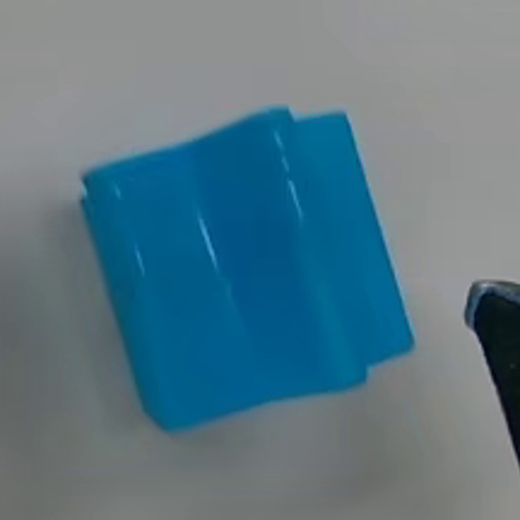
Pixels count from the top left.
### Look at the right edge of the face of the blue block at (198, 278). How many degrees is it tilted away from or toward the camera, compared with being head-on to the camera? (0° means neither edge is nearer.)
Away by 7 degrees

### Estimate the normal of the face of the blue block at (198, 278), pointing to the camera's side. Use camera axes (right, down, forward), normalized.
[0.19, -0.04, -0.98]

